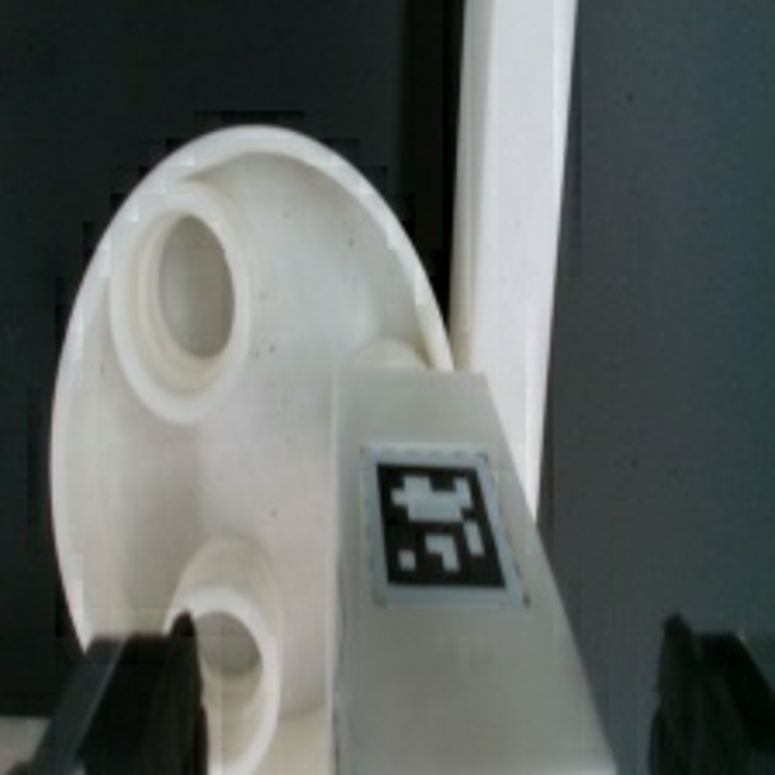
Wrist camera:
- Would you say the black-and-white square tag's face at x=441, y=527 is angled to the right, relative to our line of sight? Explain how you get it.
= Normal (right, down, forward): (0.09, -0.87, -0.49)
Result: yes
